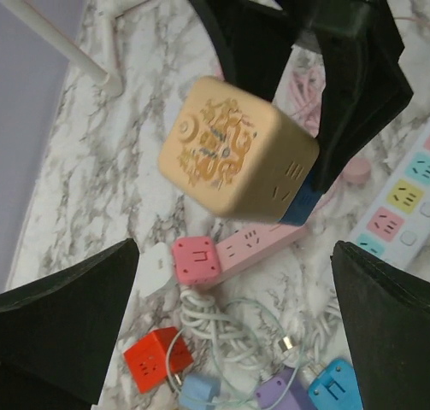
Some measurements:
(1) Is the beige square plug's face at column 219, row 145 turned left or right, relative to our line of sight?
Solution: left
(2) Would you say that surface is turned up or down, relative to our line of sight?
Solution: up
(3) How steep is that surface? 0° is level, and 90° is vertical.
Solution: 13 degrees
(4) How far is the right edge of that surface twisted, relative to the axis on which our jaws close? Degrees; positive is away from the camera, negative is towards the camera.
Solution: -28
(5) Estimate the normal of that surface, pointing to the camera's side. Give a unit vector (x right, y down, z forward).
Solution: x=-0.56, y=-0.11, z=-0.82
